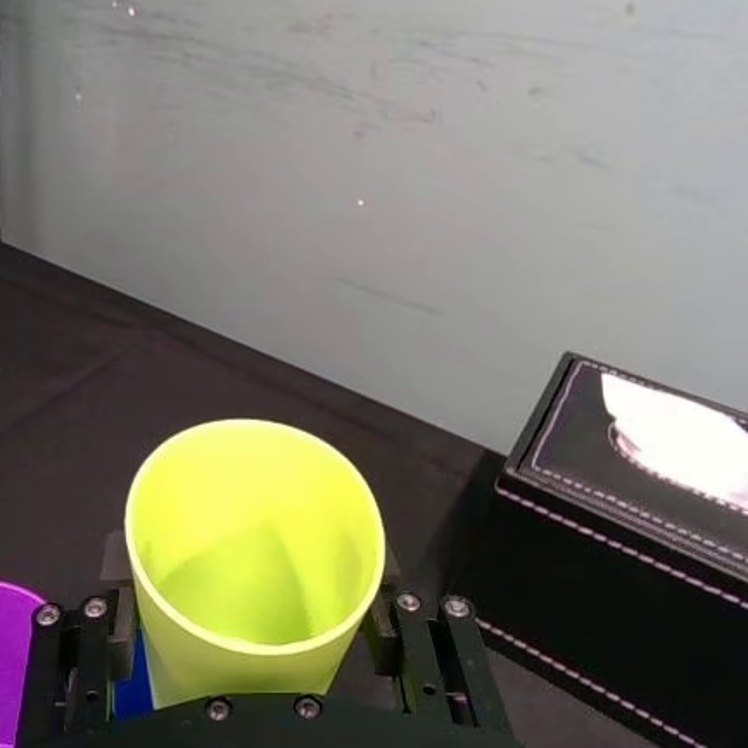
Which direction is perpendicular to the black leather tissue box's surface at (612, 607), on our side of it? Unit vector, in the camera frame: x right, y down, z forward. x=-0.41, y=0.42, z=-0.81
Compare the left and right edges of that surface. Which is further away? The left edge.
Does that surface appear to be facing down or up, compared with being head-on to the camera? Down.
